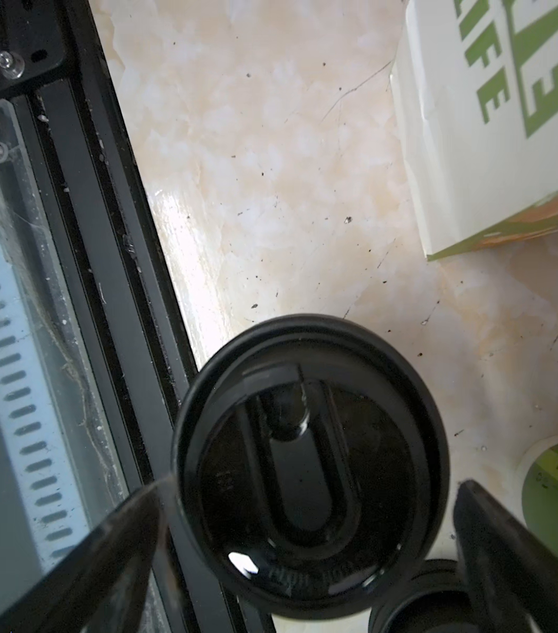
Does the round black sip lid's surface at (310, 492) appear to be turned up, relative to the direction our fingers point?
yep
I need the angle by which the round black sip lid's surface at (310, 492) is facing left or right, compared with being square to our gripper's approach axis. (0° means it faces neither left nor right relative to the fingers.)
5° left
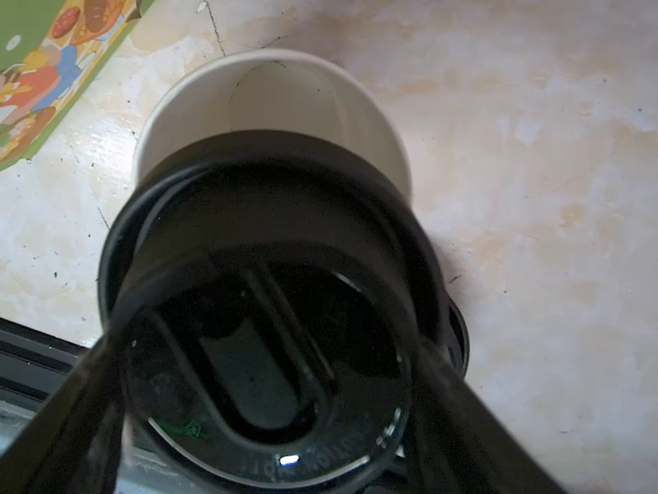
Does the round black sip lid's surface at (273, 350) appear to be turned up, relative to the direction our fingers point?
yep
